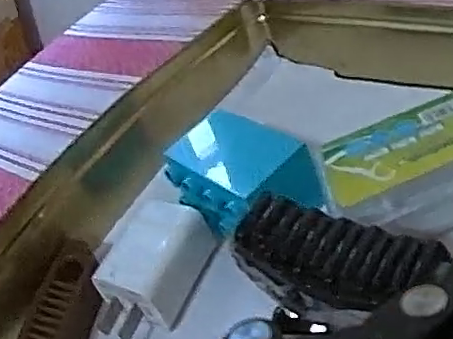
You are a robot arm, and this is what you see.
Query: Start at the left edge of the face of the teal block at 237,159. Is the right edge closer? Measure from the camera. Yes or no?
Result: yes
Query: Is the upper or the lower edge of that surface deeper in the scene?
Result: the upper edge
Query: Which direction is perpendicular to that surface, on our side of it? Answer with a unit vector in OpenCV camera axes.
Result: x=-0.36, y=-0.76, z=-0.54
